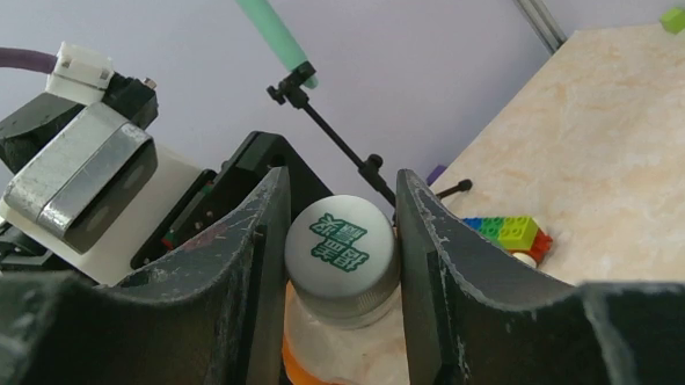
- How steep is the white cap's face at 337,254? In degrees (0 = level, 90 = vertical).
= 46°.
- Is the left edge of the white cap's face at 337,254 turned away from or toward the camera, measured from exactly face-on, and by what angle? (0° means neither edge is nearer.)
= 8° away.
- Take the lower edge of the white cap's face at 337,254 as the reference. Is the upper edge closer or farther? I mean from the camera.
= Farther.
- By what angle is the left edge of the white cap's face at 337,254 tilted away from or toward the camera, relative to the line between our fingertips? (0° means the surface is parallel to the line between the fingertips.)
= 6° away.
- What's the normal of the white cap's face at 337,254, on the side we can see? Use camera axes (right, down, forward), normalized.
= [-0.13, -0.41, -0.90]
